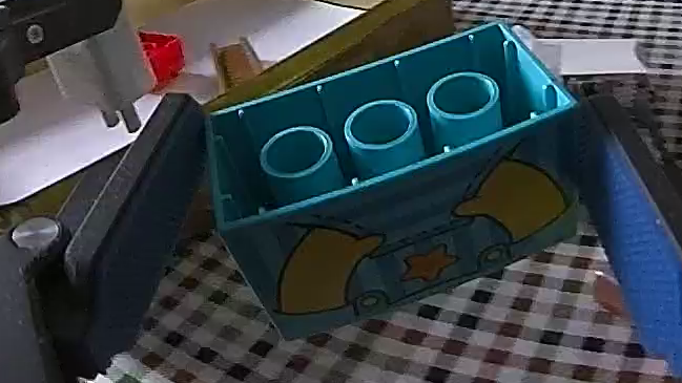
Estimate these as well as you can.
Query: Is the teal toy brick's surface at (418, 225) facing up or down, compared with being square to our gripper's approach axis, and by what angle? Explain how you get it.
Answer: Normal (right, down, forward): (0.21, 0.67, -0.71)
Fingers: (0.06, -0.61, 0.79)
Result: 6° down.
